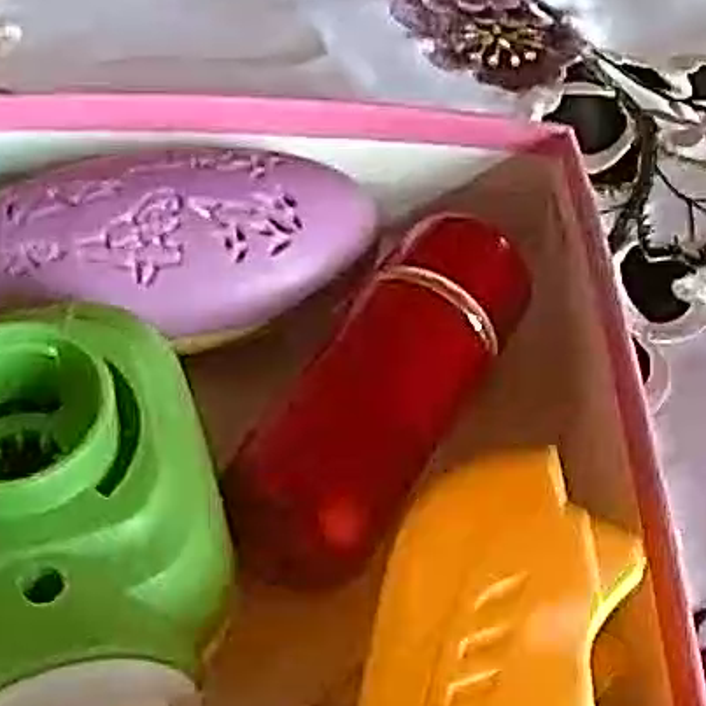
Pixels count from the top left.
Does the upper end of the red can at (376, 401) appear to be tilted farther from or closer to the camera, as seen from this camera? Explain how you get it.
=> Ends: upper (493, 226); lower (262, 578)
Axis, lower to upper (right, down, forward): [0.48, -0.69, 0.55]
Result: Farther
